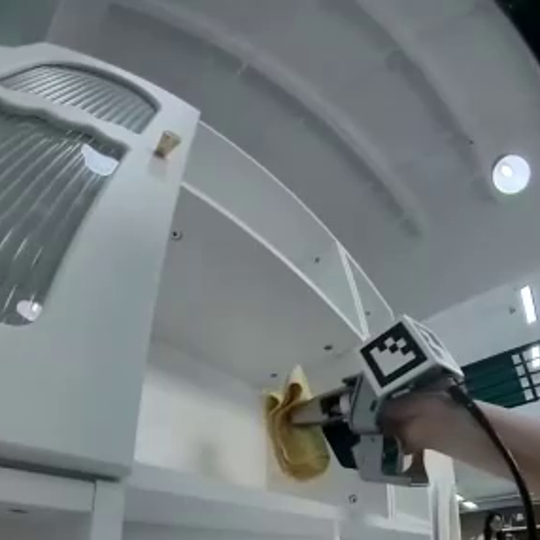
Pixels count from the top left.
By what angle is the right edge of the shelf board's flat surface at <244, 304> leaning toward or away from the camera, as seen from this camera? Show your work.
Normal (right, down, forward): [0.08, 0.59, -0.80]
Result: 2° away
